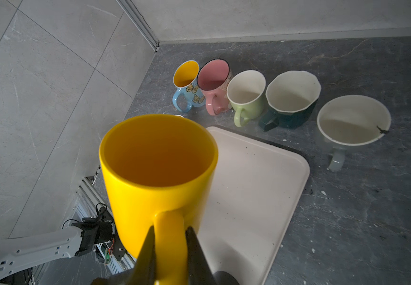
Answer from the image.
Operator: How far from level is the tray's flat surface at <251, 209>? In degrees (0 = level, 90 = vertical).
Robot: 0°
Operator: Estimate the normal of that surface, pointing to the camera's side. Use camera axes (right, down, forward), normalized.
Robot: x=-0.35, y=-0.32, z=-0.88
